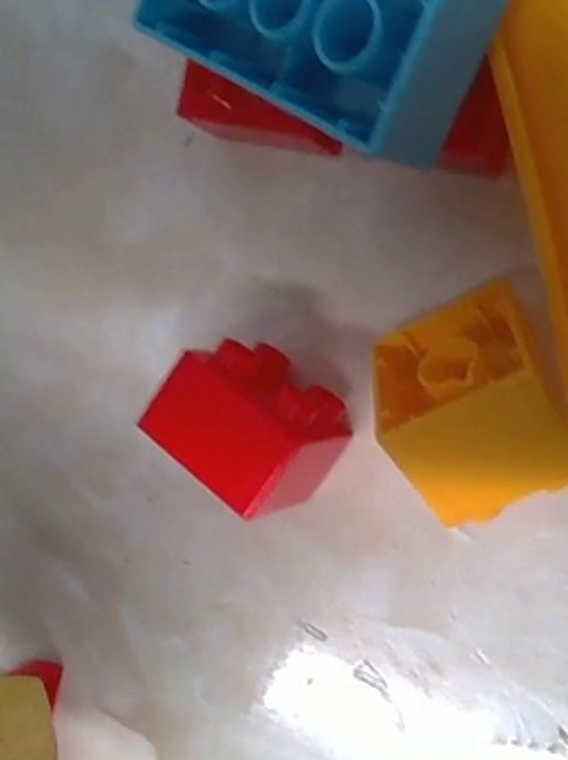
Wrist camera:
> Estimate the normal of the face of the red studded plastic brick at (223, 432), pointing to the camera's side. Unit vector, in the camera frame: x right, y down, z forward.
(-0.38, 0.01, -0.93)
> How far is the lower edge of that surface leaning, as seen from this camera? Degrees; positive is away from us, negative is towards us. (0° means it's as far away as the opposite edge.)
4
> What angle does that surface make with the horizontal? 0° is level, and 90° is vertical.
2 deg.
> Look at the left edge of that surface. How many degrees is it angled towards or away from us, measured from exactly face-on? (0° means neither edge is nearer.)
Away from us by 26 deg.
